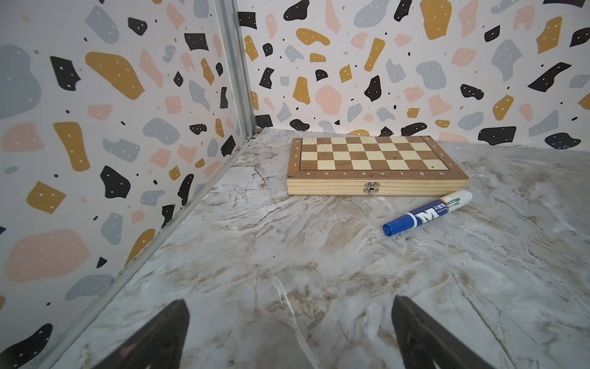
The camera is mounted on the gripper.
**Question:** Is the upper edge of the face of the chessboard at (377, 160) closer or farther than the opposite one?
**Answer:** Farther

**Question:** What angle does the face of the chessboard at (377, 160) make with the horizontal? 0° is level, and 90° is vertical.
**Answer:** 1°

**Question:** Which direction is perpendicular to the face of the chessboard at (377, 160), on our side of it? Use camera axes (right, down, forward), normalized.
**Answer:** x=-0.05, y=-0.79, z=-0.61

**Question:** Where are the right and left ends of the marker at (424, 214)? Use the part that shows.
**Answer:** (471, 193) and (384, 231)

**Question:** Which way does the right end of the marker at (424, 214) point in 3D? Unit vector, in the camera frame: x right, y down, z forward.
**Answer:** x=0.93, y=-0.30, z=0.22

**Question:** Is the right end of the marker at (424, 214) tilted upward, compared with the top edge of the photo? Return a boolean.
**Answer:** True

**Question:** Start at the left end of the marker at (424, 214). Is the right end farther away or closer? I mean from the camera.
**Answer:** Farther away

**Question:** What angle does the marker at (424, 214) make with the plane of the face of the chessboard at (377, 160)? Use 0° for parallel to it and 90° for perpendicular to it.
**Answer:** 3°

